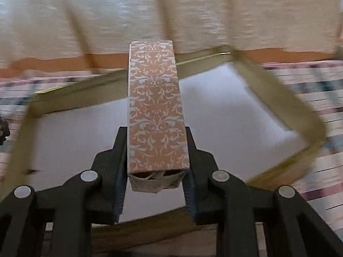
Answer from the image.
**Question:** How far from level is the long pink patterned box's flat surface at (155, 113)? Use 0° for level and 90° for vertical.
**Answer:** 16°

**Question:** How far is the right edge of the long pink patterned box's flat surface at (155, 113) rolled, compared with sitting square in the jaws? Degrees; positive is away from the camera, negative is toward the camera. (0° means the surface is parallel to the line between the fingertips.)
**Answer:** -5

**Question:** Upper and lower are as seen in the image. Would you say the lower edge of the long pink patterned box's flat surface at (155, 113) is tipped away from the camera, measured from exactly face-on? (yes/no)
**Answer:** no

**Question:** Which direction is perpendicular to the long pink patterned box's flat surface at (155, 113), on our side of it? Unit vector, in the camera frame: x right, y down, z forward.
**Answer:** x=-0.02, y=-0.46, z=-0.89

